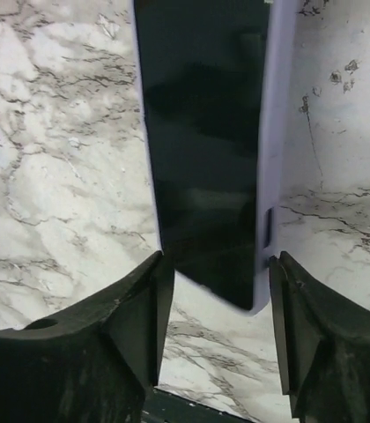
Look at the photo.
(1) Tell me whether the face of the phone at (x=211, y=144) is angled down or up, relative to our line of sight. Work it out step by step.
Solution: Normal (right, down, forward): x=-0.61, y=0.37, z=-0.70
Result: Down
